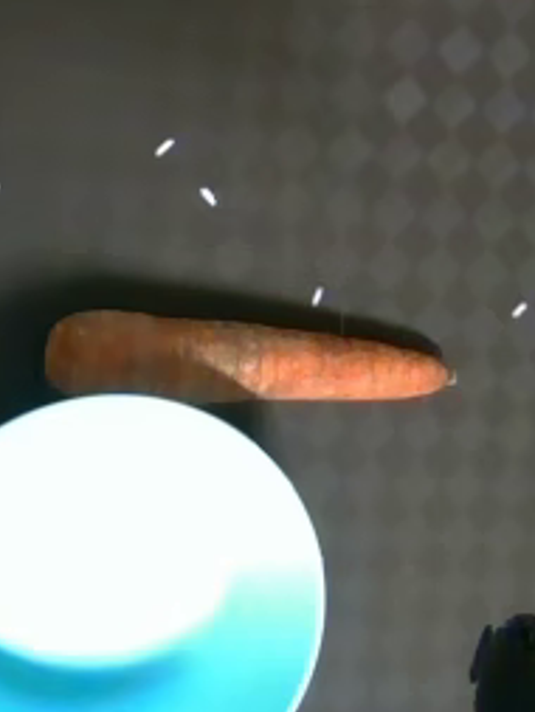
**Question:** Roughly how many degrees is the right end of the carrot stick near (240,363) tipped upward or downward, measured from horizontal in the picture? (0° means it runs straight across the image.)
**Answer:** down by 4 degrees

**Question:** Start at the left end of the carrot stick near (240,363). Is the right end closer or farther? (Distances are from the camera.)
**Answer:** farther

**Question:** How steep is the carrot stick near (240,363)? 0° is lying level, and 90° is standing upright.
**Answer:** 0 degrees

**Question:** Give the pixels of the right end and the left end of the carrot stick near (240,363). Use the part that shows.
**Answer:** (452,379) and (46,348)

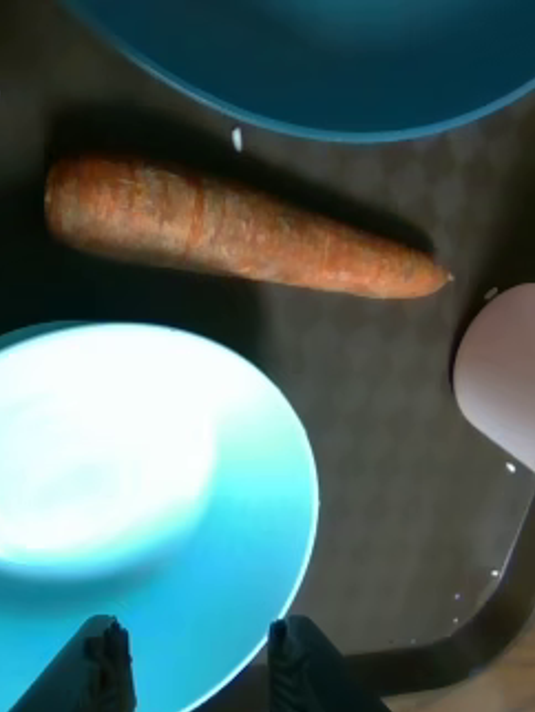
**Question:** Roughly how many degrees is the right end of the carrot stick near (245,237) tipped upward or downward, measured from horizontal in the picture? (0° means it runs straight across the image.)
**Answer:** down by 14 degrees

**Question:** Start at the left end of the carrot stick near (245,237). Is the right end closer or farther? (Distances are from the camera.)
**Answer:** farther

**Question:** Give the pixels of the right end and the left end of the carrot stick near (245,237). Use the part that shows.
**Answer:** (447,286) and (45,189)

